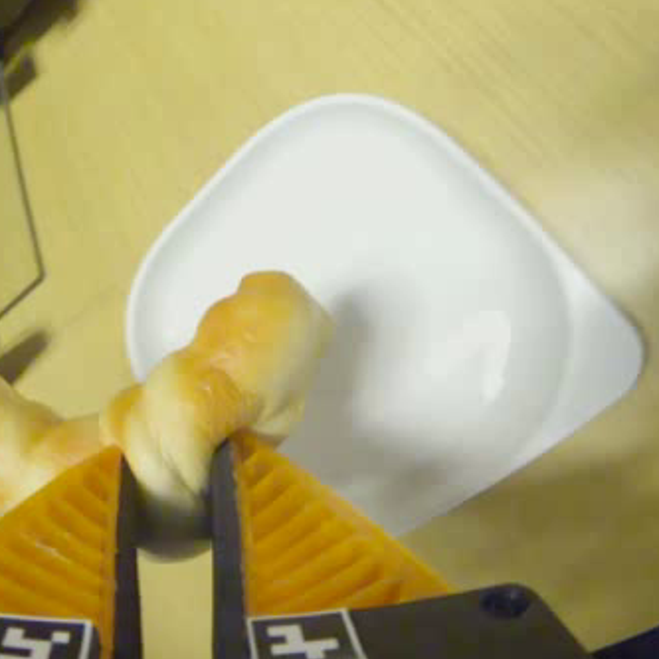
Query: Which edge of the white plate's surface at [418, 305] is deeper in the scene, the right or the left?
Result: left
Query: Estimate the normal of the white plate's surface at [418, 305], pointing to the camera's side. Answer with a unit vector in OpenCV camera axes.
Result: (-0.45, 0.01, -0.90)
